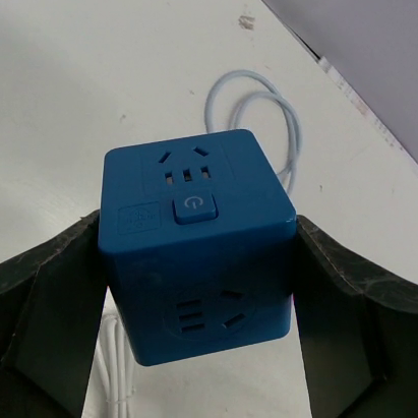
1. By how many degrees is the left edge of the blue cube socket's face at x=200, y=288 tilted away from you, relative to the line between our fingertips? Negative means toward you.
-11
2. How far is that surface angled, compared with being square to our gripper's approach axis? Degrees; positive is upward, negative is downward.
18
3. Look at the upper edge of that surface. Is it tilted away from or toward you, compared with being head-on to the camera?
toward me
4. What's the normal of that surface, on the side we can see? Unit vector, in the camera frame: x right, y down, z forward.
x=0.16, y=0.59, z=-0.79
